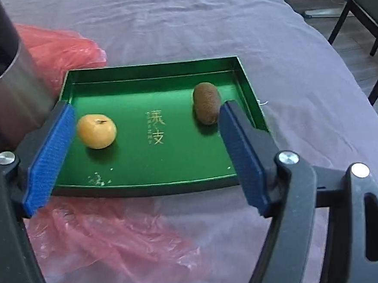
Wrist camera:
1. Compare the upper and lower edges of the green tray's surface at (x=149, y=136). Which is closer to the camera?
the lower edge
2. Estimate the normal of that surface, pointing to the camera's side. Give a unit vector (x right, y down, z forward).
(0.04, -0.52, -0.85)
